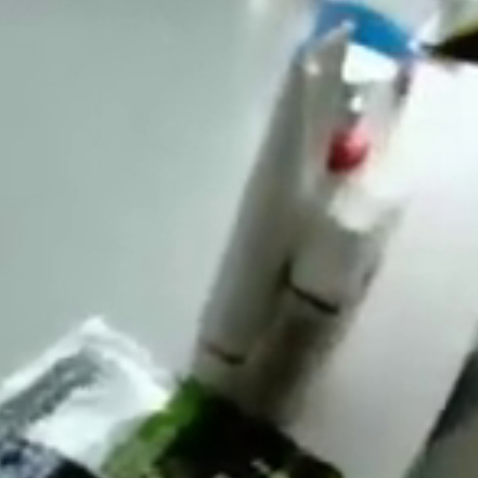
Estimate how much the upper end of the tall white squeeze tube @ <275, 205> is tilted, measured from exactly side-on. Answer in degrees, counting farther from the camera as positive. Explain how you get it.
Ends: upper <332, 23>; lower <207, 384>
Axis, lower to upper (right, down, forward): x=0.27, y=-0.79, z=-0.54
Result: -32
